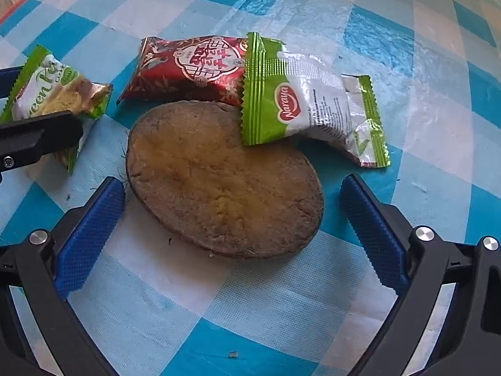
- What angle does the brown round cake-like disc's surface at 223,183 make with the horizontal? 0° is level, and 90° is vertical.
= 5 deg.
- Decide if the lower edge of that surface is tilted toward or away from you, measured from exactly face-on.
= Toward.
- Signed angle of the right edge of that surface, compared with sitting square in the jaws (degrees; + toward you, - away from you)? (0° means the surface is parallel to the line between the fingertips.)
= 4
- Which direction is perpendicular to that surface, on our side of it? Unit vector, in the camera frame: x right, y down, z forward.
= x=-0.01, y=-0.21, z=-0.98
